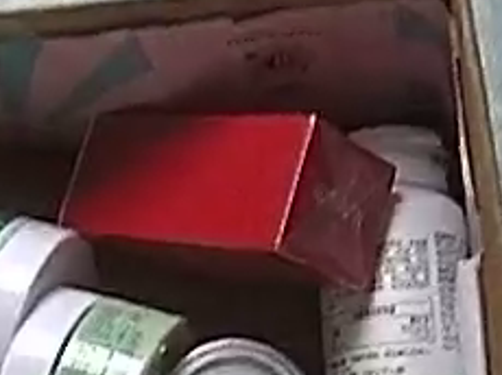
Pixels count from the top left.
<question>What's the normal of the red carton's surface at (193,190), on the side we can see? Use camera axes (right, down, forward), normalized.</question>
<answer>[-0.65, -0.34, -0.68]</answer>
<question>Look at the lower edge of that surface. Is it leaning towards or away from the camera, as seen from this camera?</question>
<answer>towards the camera</answer>
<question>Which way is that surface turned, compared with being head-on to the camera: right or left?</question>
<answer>left</answer>
